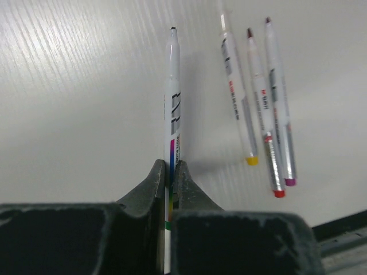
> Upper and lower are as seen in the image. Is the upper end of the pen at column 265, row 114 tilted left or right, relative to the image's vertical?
Left.
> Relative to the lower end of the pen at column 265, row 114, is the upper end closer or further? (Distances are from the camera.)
Closer.
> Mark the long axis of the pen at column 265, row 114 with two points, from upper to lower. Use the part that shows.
column 248, row 28 and column 281, row 197
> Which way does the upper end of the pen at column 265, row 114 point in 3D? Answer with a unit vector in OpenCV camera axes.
x=-0.25, y=-0.95, z=-0.17
